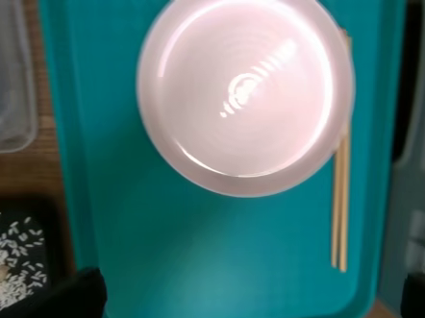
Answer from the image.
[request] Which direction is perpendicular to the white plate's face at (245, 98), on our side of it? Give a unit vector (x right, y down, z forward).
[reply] [0.03, 0.17, -0.98]
